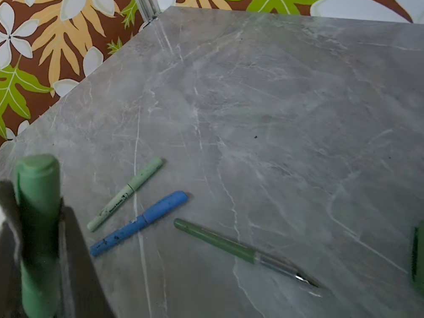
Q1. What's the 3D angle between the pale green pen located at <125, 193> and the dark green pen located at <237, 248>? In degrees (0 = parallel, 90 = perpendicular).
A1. 68°

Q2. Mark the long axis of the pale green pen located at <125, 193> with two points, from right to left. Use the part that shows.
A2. <160, 158> and <88, 229>

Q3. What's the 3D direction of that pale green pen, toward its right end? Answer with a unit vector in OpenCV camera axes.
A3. [0.64, -0.68, 0.35]

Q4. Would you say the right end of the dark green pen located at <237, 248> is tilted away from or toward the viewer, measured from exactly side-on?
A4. toward

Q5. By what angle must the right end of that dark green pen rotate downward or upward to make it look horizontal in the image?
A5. turn it 23° up

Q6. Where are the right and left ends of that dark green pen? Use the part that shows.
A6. <319, 283> and <174, 221>

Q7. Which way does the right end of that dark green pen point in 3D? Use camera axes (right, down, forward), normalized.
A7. [0.93, 0.15, -0.34]

